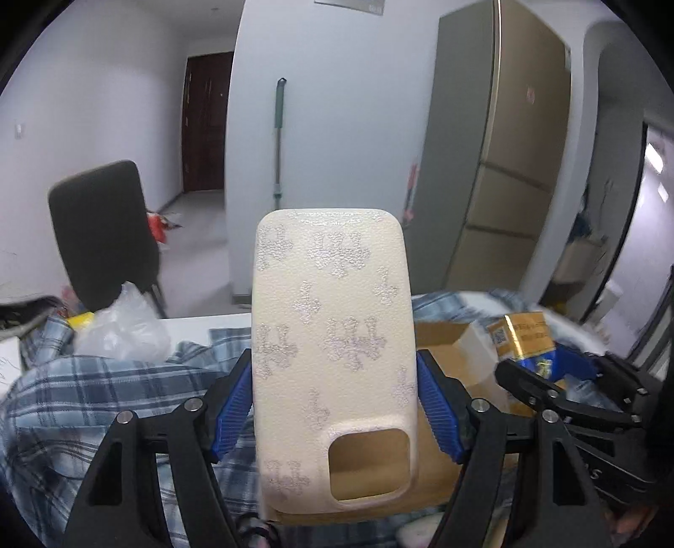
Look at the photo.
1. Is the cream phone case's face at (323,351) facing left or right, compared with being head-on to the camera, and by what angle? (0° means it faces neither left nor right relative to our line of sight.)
Right by 2 deg
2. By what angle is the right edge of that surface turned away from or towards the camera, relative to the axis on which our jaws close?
Away by 4 deg
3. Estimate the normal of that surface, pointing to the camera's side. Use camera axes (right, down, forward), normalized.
x=0.09, y=-0.36, z=-0.93
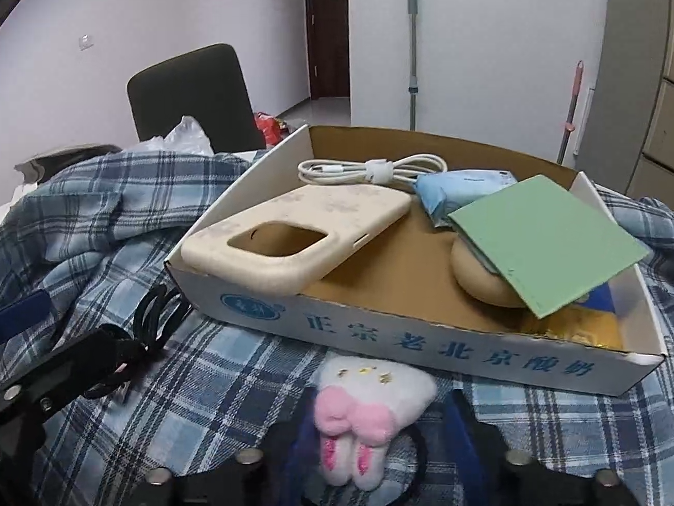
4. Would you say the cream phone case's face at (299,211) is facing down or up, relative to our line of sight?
Up
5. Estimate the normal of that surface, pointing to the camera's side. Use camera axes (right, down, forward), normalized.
x=0.04, y=-0.90, z=-0.43
